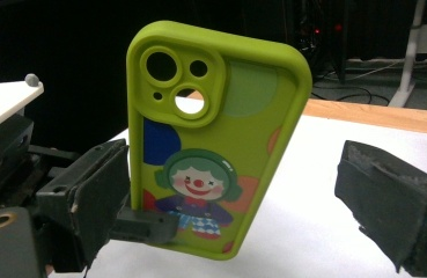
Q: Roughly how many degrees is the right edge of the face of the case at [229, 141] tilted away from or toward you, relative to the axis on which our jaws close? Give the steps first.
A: Normal (right, down, forward): (-0.10, 0.60, -0.80)
Line between the fingertips: (1.00, 0.01, 0.03)
Result: toward by 7 degrees
